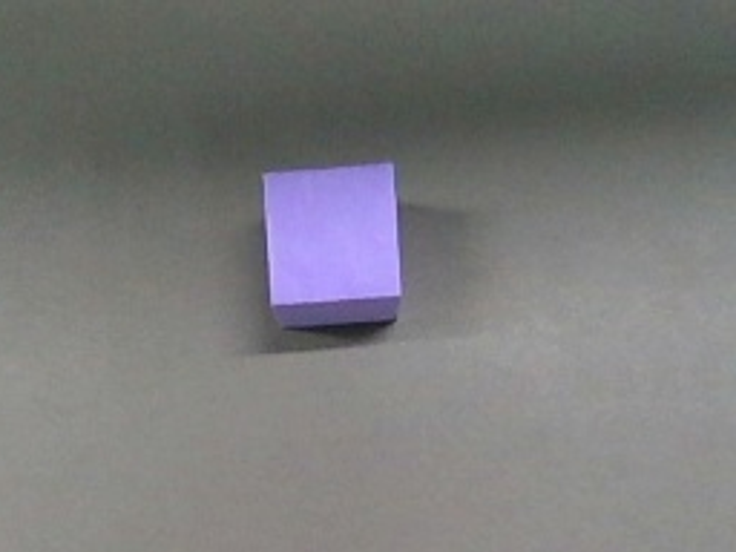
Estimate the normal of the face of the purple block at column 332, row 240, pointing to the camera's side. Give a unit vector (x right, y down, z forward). (-0.13, -0.23, -0.97)
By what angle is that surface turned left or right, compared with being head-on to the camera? Left by 9°.
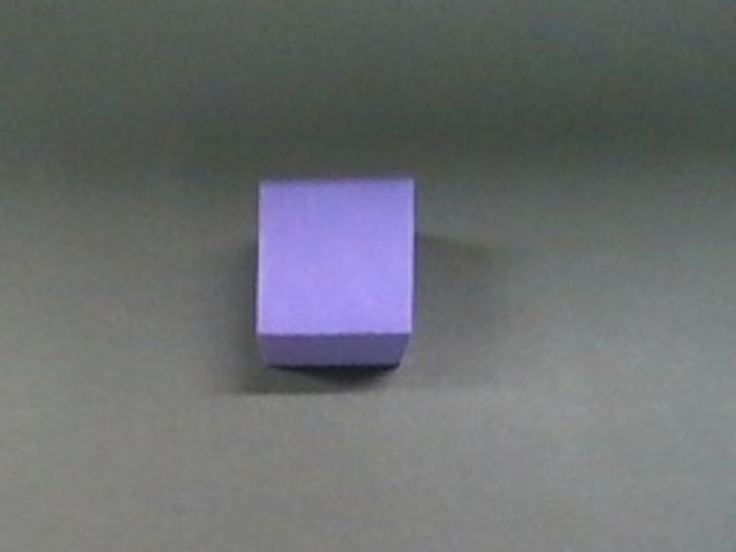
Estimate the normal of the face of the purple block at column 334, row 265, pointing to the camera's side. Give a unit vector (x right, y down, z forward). (-0.08, -0.29, -0.95)
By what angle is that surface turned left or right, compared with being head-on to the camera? Left by 6°.
